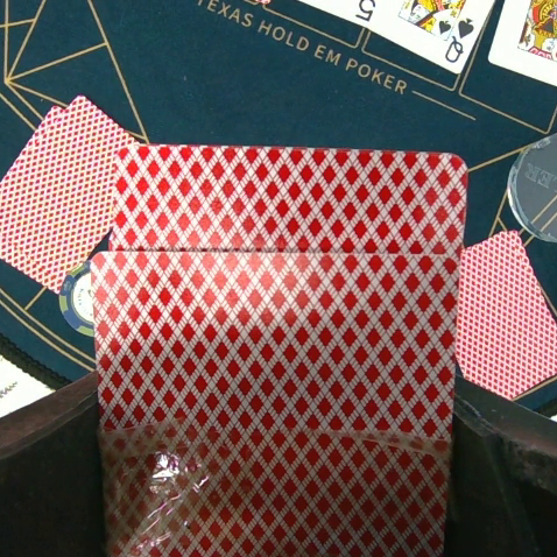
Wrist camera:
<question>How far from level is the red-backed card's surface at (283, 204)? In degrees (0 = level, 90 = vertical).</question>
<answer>7°.</answer>
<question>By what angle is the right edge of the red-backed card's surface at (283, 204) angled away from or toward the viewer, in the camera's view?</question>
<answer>Toward by 2°.</answer>
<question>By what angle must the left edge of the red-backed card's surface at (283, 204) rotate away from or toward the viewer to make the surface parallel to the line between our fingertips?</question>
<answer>Turn it toward the viewer by 2°.</answer>
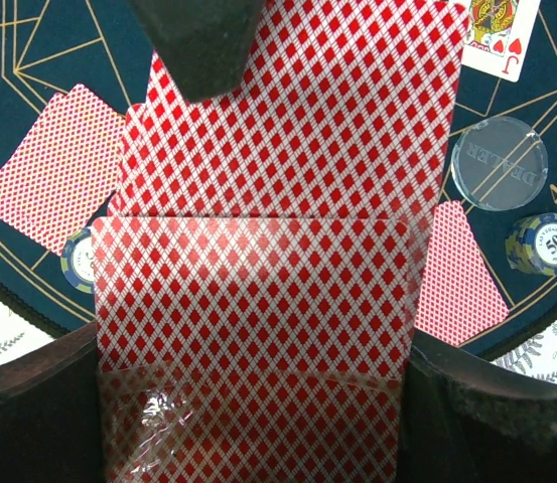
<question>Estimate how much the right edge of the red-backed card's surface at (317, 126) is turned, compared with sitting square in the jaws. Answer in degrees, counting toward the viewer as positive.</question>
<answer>4</answer>
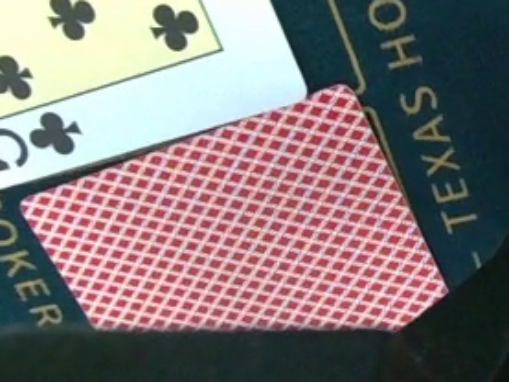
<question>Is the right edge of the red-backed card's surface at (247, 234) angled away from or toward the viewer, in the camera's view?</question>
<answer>Toward.</answer>
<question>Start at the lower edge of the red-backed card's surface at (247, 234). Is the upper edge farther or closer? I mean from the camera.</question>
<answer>Closer.</answer>
